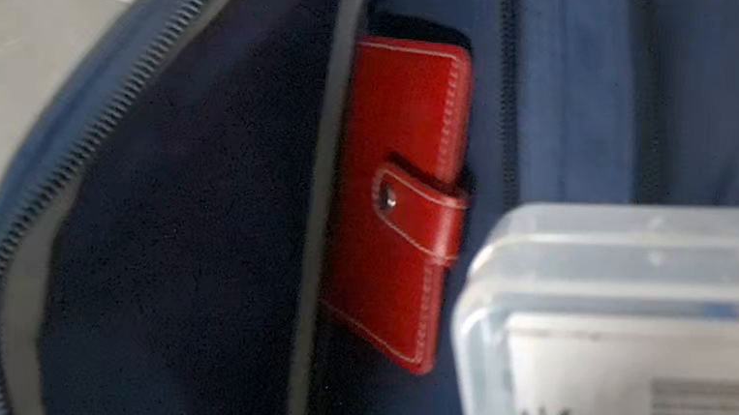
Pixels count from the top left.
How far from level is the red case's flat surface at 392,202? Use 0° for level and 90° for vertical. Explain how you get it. Normal (right, down, forward): (-0.86, 0.03, -0.50)
Up: (-0.83, -0.02, -0.56)
Result: 5 degrees
